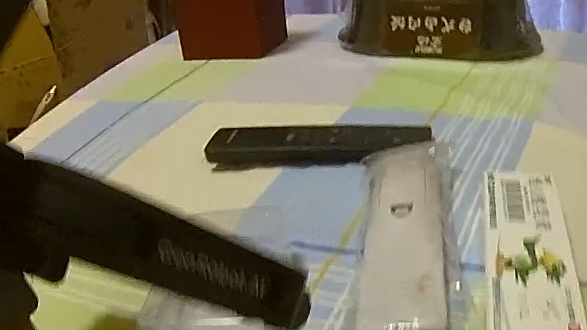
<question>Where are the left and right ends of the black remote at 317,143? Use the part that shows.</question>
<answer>204,153 and 432,138</answer>
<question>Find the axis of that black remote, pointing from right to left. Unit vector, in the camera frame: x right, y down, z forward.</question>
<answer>[-0.98, 0.05, 0.21]</answer>
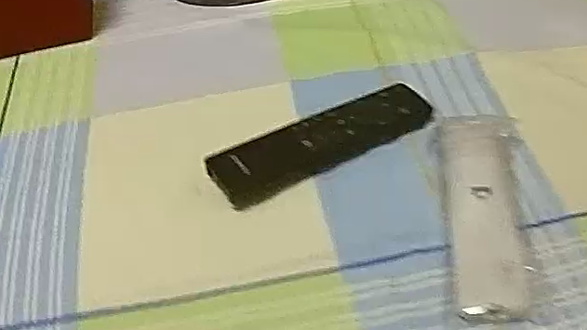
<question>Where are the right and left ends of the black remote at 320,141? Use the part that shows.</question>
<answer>427,96 and 214,188</answer>
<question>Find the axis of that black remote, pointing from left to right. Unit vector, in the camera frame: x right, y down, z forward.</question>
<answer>[0.84, -0.38, 0.38]</answer>
